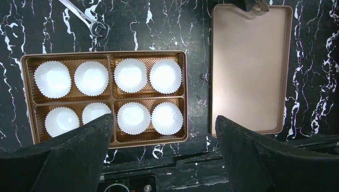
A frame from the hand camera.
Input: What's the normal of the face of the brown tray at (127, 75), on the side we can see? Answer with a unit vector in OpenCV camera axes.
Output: [0.13, 0.13, -0.98]
